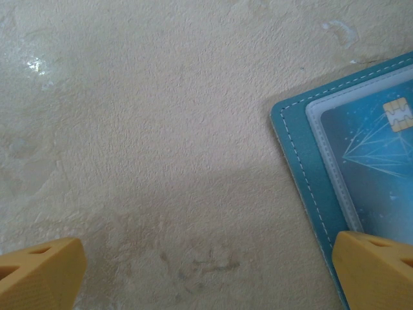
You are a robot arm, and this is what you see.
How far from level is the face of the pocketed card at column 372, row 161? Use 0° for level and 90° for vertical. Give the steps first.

Normal (right, down, forward): x=-0.06, y=-0.06, z=-1.00
Up: x=-0.04, y=-0.06, z=-1.00
Result: 1 deg.

